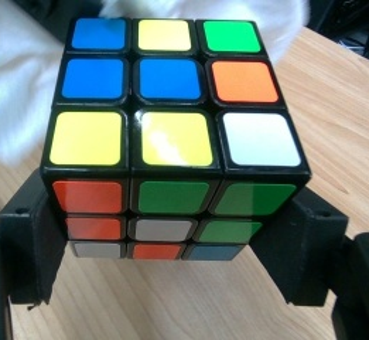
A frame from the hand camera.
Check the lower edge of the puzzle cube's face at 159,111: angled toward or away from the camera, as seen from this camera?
toward
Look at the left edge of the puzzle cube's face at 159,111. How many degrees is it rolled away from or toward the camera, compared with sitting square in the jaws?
0°
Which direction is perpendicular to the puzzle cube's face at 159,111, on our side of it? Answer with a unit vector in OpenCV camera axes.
[0.16, -0.54, -0.83]
